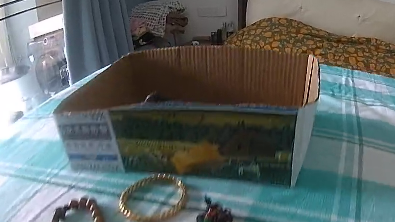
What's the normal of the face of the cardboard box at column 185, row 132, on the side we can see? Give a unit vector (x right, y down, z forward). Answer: x=-0.31, y=0.42, z=-0.85
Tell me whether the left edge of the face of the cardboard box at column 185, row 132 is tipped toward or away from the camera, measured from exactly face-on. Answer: Away
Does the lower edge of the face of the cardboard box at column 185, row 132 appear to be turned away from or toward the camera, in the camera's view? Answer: Away
